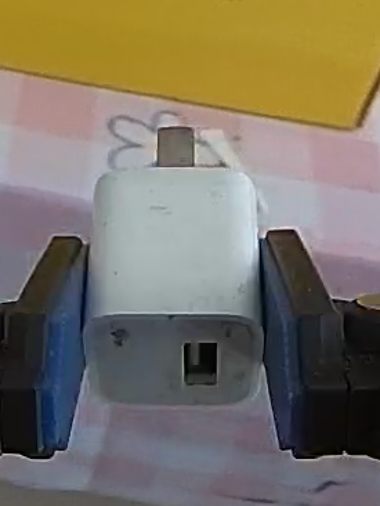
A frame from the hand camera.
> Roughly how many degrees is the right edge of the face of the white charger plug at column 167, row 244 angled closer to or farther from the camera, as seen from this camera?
4 degrees closer.
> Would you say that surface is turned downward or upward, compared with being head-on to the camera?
Up.
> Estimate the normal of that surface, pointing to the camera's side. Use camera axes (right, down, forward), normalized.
(-0.04, -0.67, -0.74)
